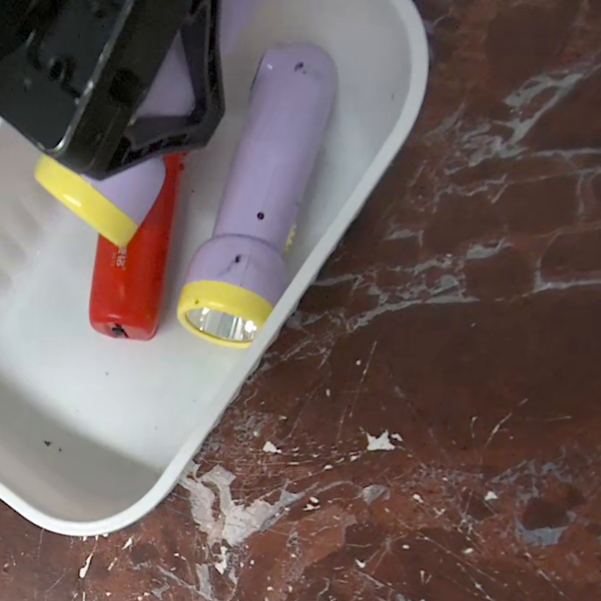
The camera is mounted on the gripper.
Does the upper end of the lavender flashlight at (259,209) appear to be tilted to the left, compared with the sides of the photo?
No.
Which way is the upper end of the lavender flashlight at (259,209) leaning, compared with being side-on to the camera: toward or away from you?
Away.
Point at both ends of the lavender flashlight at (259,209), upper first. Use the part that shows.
(311,44) and (217,343)
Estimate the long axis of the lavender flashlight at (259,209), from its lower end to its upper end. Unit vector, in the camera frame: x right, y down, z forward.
x=0.24, y=-0.86, z=0.45
